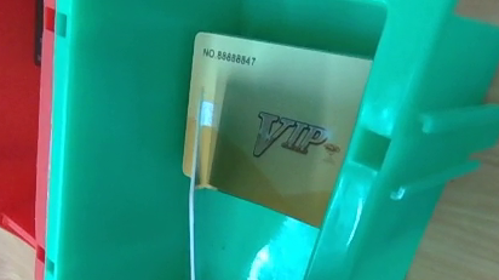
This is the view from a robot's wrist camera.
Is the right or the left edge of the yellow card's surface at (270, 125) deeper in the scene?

left

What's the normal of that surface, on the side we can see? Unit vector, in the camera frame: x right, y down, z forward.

x=-0.64, y=0.10, z=-0.76

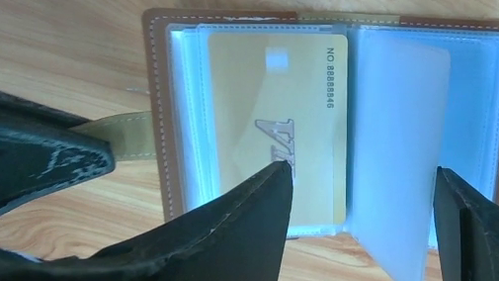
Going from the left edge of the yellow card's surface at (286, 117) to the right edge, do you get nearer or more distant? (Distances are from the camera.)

nearer

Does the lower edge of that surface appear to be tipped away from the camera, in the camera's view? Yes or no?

yes

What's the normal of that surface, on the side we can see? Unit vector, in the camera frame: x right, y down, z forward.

x=-0.24, y=0.28, z=-0.93

